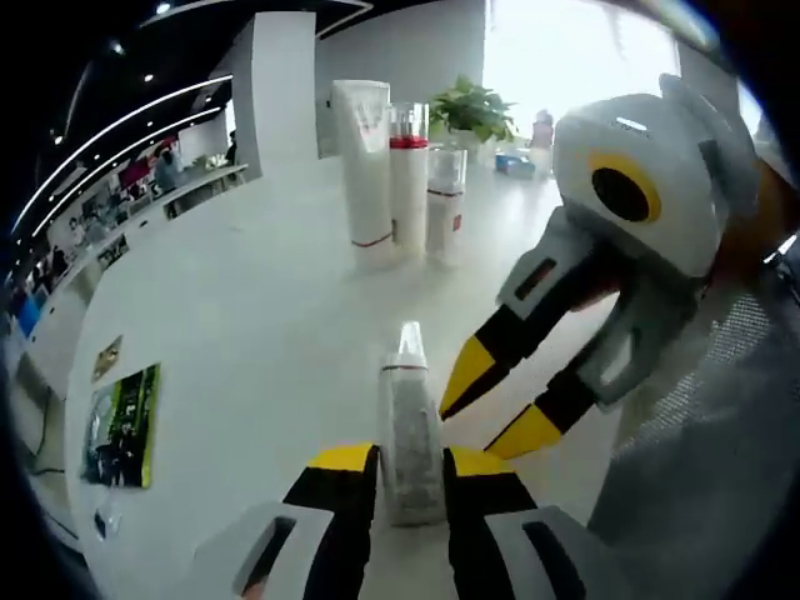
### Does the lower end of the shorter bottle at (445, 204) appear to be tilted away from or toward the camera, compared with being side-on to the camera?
Away

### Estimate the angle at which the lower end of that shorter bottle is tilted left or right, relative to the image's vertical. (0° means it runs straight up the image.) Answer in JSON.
{"direction": "left", "degrees": 2}

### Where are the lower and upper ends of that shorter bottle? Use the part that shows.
(442, 264) and (447, 145)

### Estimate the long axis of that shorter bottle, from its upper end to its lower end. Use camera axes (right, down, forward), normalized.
x=0.03, y=0.83, z=0.55

